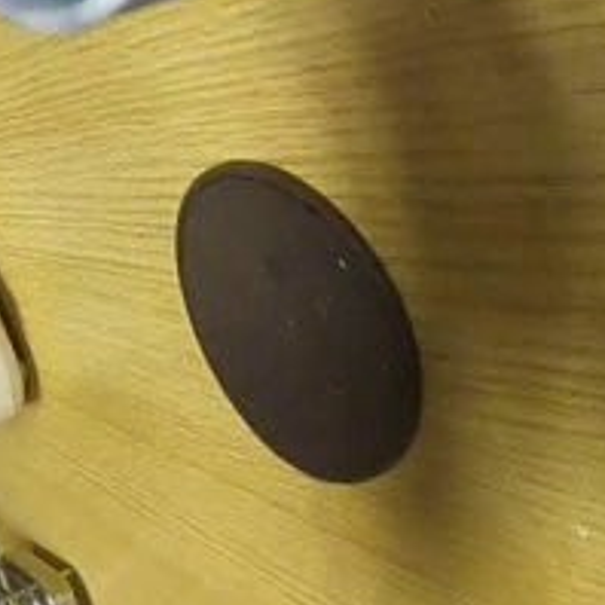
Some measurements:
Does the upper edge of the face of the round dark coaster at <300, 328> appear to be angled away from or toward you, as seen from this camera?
Toward me
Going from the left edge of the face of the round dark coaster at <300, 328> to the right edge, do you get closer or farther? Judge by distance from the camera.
Closer
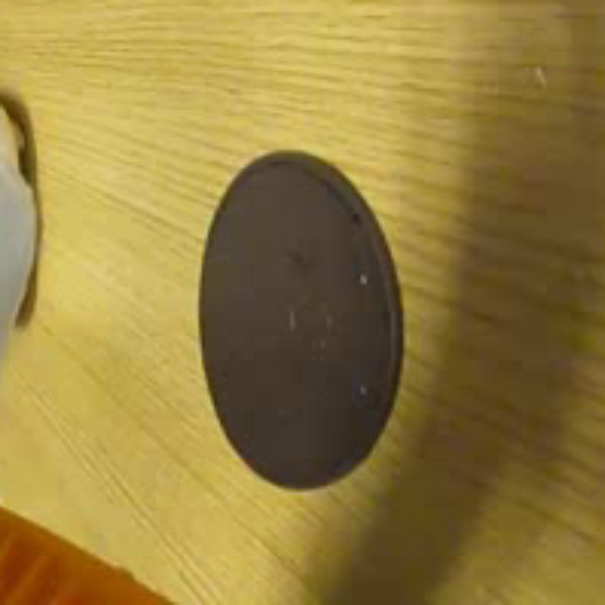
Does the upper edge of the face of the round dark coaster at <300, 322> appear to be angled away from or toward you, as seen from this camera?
Toward me
